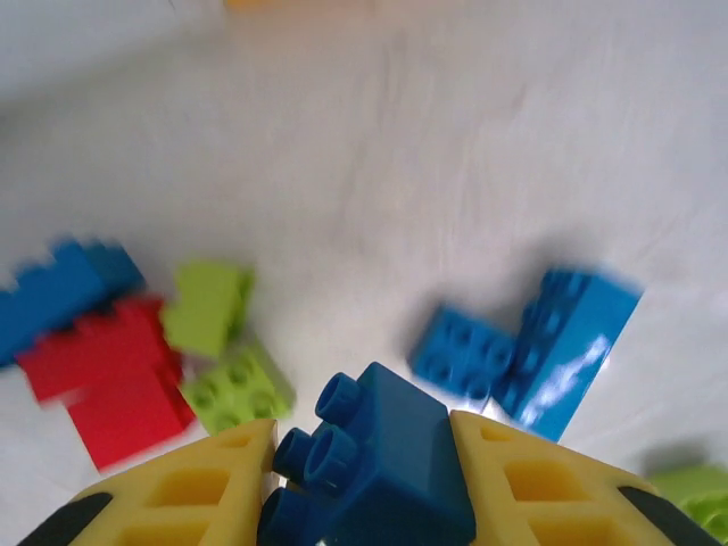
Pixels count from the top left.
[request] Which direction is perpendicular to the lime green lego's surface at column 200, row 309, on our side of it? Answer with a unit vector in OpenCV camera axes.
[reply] [0.02, 0.04, -1.00]
